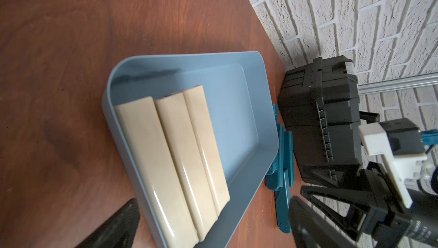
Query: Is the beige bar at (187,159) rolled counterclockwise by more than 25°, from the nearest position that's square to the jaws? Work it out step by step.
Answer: Ends: upper (167,95); lower (211,235)
Axis, lower to upper (right, down, forward): (-0.25, -0.92, -0.29)
Fingers: (-0.02, -0.51, 0.86)
Result: no
